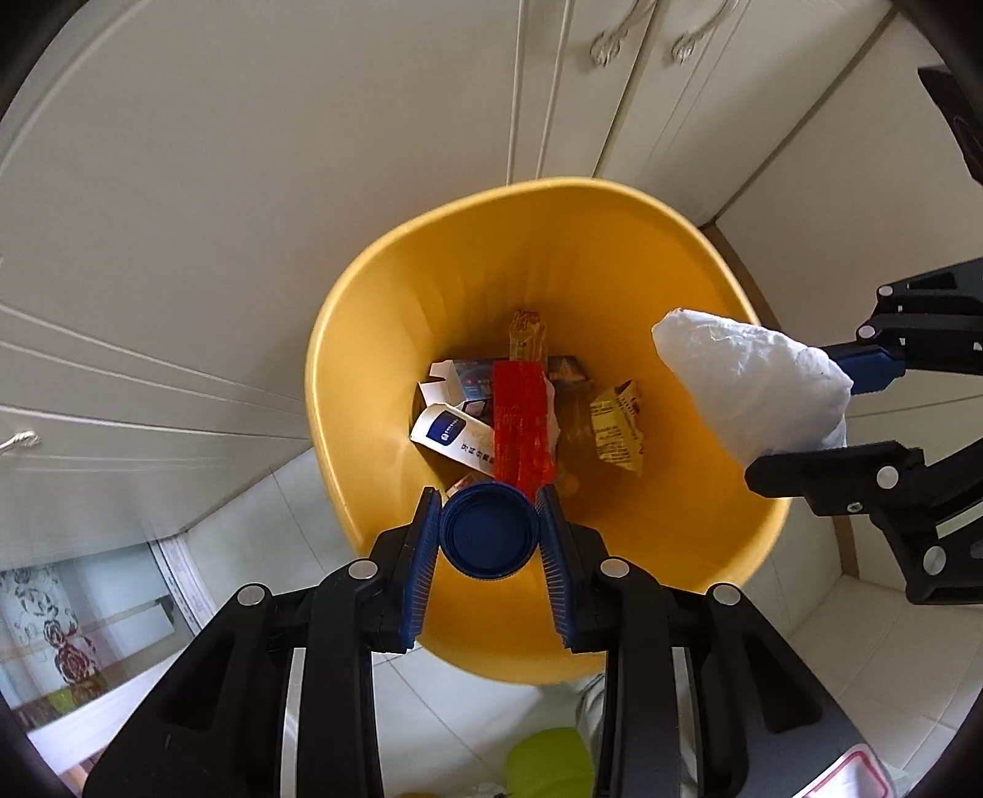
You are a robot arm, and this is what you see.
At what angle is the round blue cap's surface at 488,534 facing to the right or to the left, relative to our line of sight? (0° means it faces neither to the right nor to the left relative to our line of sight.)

1° to the left.

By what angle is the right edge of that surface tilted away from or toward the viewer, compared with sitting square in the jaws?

1° toward the viewer.

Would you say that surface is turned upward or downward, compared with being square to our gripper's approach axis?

Upward.

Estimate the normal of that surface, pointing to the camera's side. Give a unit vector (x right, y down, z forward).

x=0.00, y=-0.39, z=-0.92

